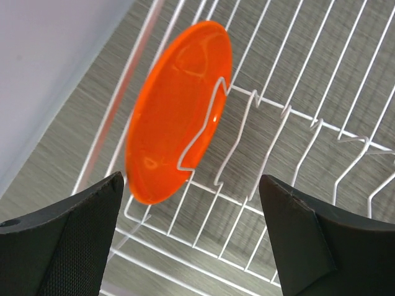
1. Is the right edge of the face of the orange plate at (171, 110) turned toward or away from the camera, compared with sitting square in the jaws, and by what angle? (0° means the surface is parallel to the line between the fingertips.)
away from the camera by 57 degrees
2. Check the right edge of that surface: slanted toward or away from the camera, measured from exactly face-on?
away from the camera
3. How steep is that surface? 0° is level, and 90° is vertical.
72 degrees
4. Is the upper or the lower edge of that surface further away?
the lower edge
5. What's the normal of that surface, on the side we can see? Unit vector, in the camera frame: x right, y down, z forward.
(0.84, 0.40, -0.37)
